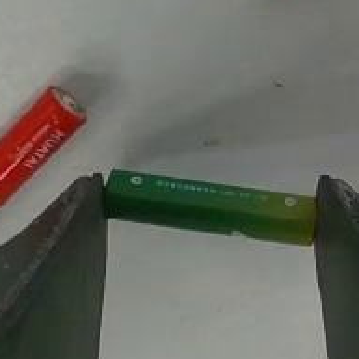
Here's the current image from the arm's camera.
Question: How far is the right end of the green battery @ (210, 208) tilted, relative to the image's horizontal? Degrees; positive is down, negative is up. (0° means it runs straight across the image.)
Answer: 9

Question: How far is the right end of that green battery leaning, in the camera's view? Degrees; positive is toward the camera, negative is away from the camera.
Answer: 3

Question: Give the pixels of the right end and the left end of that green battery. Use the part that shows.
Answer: (316, 224) and (104, 192)

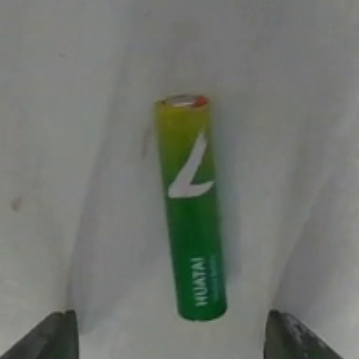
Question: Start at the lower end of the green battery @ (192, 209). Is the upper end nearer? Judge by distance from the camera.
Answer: Yes

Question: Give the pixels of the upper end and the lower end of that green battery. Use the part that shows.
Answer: (184, 95) and (201, 321)

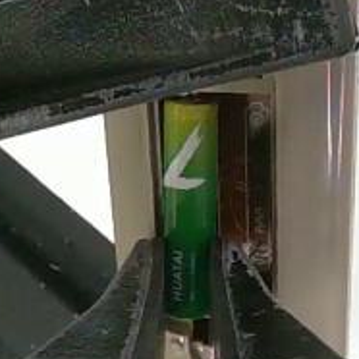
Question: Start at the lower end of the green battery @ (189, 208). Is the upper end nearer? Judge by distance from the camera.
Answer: Yes

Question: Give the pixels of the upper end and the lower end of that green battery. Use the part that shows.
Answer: (191, 99) and (187, 319)

